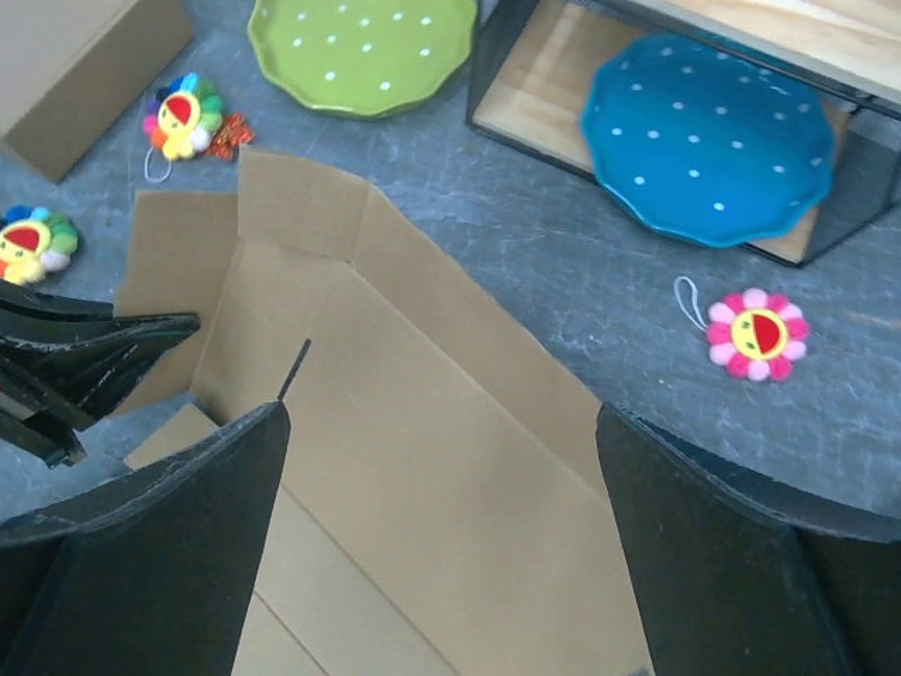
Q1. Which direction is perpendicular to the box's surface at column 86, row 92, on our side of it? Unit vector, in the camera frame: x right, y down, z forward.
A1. [0.85, 0.50, -0.14]

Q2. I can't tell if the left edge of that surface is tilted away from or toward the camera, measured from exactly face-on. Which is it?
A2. Toward.

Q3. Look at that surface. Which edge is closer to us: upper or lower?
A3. Upper.

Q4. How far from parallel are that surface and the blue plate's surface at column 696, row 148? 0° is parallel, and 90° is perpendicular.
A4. 90°.

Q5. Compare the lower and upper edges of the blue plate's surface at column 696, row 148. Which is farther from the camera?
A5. Upper.

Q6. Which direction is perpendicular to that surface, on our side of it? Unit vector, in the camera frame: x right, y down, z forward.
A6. [0.01, -0.27, -0.96]

